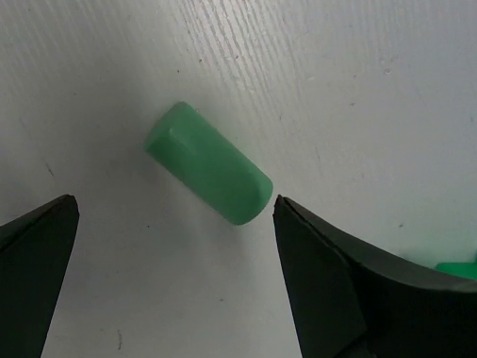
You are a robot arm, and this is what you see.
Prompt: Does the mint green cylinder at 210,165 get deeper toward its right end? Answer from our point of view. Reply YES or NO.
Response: YES

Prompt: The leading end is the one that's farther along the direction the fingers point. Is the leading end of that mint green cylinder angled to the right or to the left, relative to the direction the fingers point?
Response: To the left

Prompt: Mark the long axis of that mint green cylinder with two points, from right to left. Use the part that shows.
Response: 260,211 and 160,119

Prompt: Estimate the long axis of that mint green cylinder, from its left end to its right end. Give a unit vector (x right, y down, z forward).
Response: [0.68, 0.64, 0.36]

